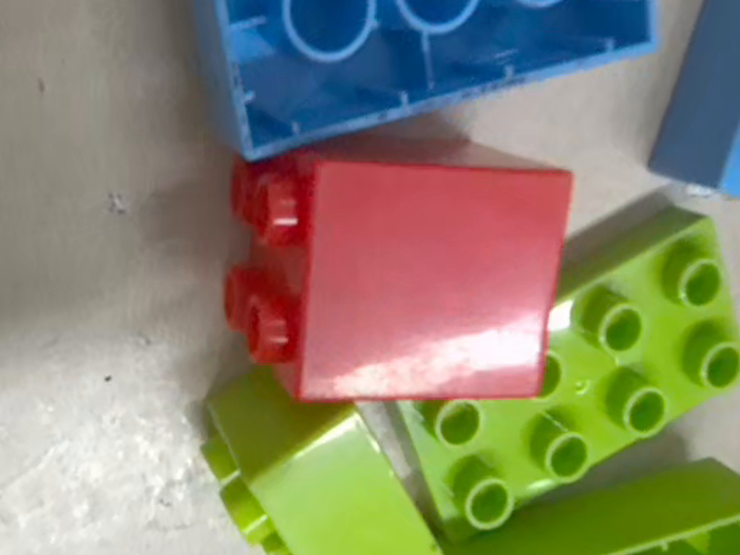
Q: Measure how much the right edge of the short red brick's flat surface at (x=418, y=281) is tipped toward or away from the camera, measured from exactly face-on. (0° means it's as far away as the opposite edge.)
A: Away from the camera by 23°.
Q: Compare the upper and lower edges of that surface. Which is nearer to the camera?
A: The upper edge.
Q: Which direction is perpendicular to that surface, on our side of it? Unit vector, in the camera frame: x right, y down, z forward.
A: (0.34, 0.23, -0.91)
